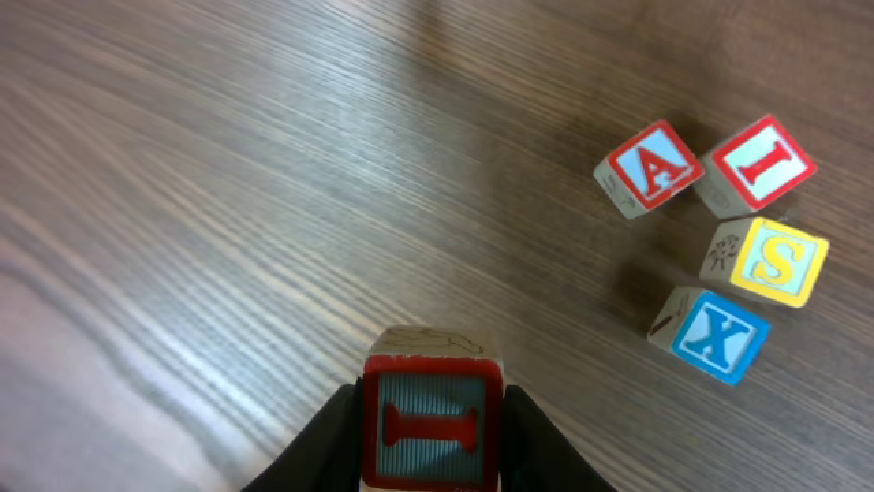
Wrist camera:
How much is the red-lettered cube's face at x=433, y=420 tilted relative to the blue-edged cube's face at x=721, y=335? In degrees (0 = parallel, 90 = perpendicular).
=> 7 deg.
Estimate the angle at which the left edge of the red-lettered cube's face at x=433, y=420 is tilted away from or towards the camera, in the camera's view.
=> Away by 3 deg.
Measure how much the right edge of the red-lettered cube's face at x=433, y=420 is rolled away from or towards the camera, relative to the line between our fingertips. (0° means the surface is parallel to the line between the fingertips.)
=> Towards by 3 deg.
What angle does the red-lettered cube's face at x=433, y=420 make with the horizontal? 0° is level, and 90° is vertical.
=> 6 deg.
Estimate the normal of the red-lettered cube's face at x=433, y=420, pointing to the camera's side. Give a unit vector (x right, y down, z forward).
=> (-0.04, -0.03, -1.00)
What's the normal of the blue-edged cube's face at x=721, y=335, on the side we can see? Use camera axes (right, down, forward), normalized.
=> (-0.16, -0.03, -0.99)
